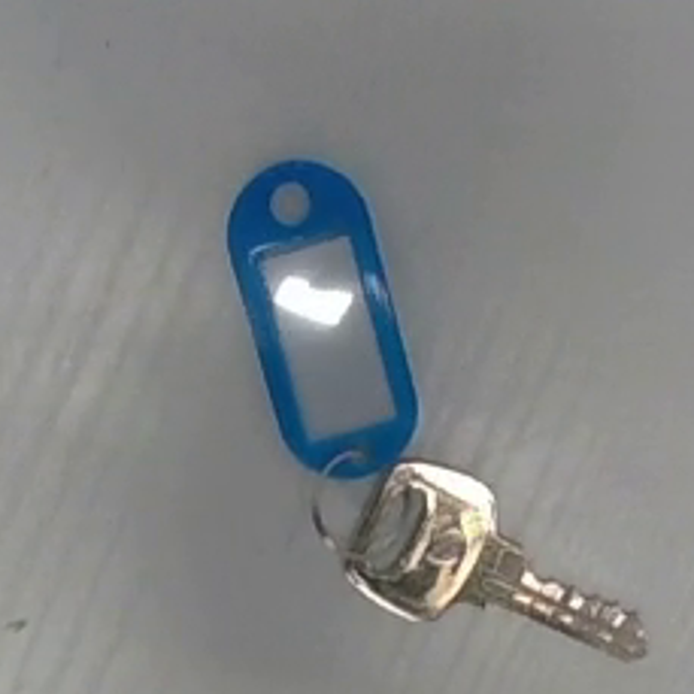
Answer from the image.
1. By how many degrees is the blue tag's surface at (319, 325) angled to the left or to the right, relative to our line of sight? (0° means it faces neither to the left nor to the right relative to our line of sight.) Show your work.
Normal (right, down, forward): (0.04, 0.04, -1.00)
Result: 1° to the right.
